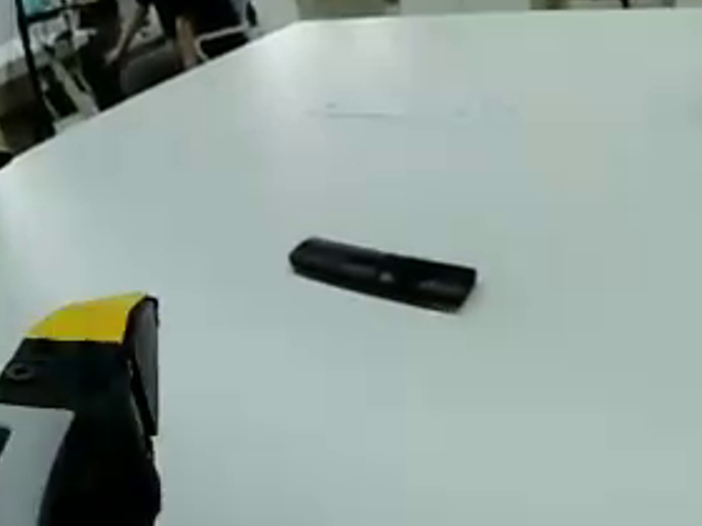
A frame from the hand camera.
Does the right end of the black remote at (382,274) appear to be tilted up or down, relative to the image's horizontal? Down
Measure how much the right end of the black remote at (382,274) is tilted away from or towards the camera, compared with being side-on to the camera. 29° towards the camera
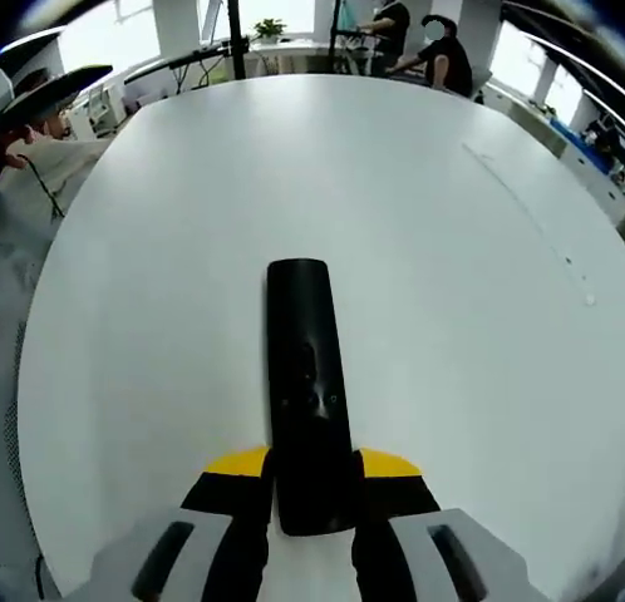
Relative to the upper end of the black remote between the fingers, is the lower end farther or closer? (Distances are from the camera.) Closer
